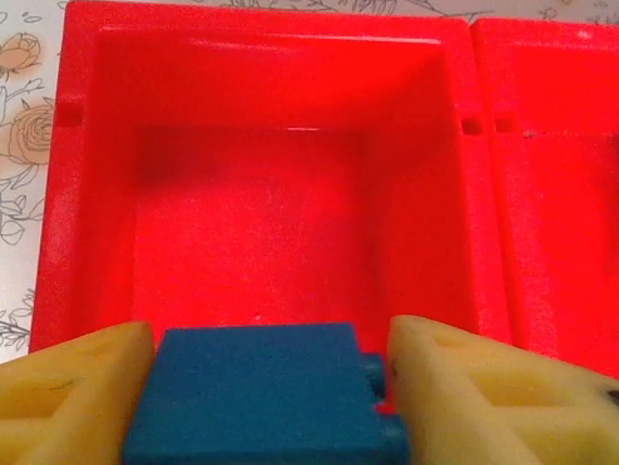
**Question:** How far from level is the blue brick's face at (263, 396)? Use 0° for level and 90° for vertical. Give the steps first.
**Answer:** Normal (right, down, forward): x=0.02, y=-0.89, z=-0.45
Up: x=0.18, y=-0.14, z=-0.97
Result: 55°

